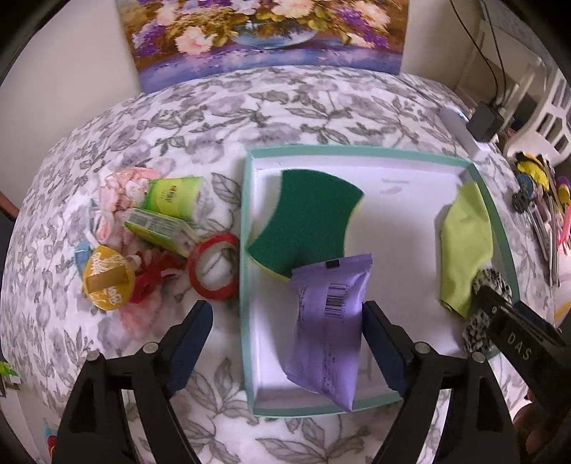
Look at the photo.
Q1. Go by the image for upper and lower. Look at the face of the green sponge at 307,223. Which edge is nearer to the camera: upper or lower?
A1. Lower

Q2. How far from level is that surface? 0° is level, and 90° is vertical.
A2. 0°

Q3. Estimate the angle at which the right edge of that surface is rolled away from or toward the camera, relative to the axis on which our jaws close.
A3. Toward by 3°

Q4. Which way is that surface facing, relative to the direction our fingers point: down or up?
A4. Up

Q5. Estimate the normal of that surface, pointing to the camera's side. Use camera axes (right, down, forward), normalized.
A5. (-0.03, -0.42, -0.91)

